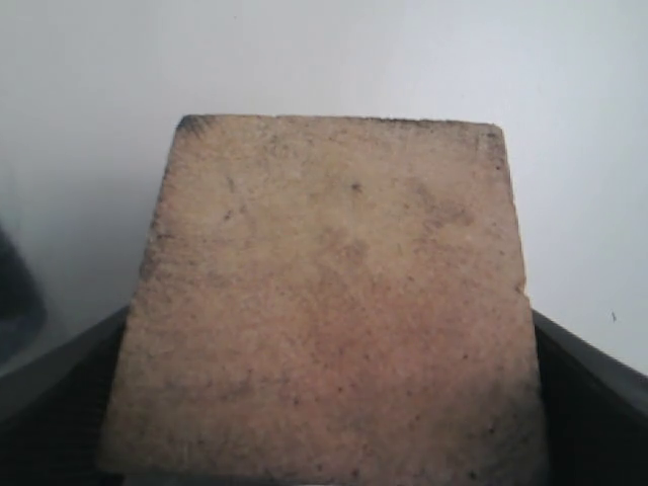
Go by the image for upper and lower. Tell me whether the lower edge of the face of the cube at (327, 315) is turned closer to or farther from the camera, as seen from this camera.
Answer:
Closer.
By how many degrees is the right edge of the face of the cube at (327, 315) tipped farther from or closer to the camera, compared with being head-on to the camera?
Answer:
1 deg farther.
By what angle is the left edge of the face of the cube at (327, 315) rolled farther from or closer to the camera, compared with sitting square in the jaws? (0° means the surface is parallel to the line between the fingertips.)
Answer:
1 deg farther.
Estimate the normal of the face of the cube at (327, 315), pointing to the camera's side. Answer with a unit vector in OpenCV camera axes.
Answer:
[0.01, -0.42, -0.91]
